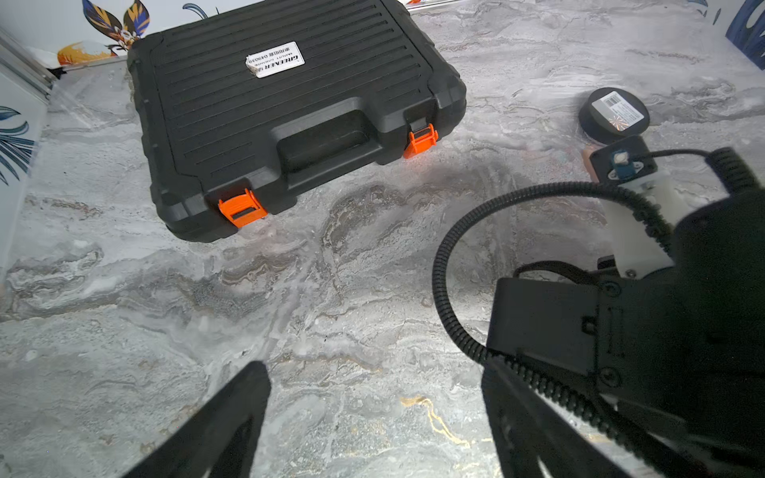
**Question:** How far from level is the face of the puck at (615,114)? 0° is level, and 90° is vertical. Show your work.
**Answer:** Normal (right, down, forward): (0.02, -0.35, -0.94)
Up: (0.02, -0.34, -0.94)
Result: 1 degree

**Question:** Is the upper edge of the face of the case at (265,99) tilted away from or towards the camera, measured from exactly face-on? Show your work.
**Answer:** Normal (right, down, forward): (0.02, -0.34, -0.94)
Result: Away from the camera

